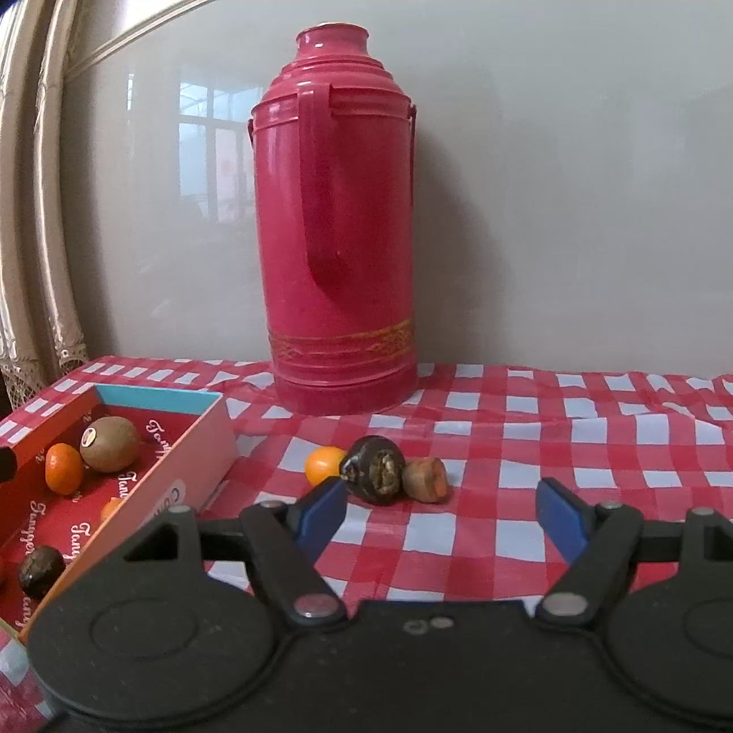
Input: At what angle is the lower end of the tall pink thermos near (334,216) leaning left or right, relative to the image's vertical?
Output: 0 degrees
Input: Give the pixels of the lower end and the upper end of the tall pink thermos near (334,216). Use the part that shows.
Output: (343,415) and (341,22)
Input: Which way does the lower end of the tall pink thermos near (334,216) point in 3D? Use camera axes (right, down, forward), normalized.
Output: x=0.04, y=0.91, z=0.41
